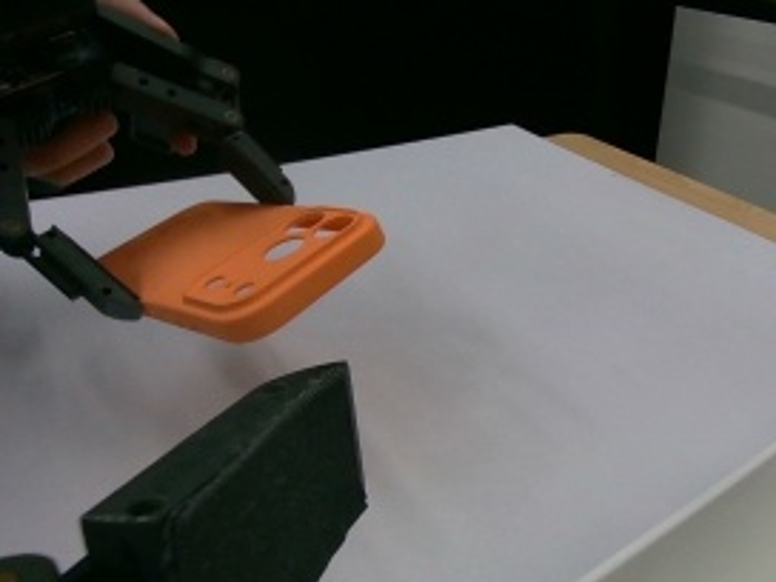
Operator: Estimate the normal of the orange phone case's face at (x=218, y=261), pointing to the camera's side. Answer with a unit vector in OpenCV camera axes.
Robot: x=-0.40, y=-0.79, z=-0.46
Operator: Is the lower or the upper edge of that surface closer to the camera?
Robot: the lower edge
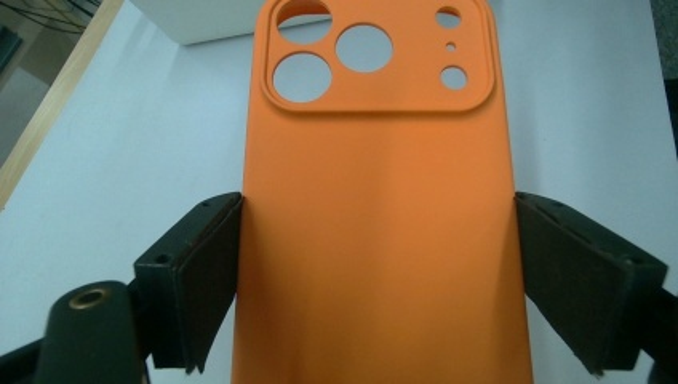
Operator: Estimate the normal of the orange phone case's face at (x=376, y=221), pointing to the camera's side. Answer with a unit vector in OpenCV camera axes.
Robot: x=-0.04, y=-0.21, z=-0.98
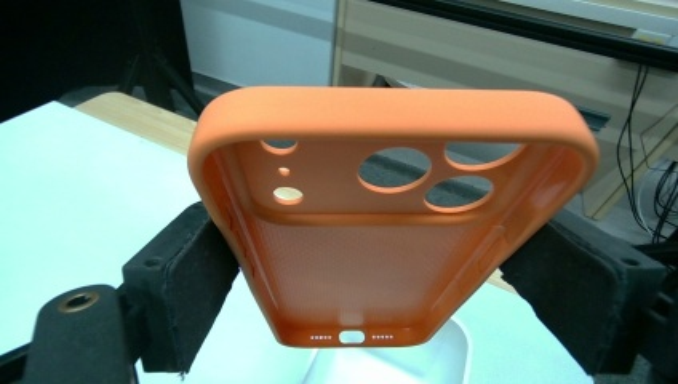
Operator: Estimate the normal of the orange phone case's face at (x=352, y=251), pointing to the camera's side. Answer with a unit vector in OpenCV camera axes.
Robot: x=0.00, y=0.77, z=-0.64
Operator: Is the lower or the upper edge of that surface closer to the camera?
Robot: the upper edge
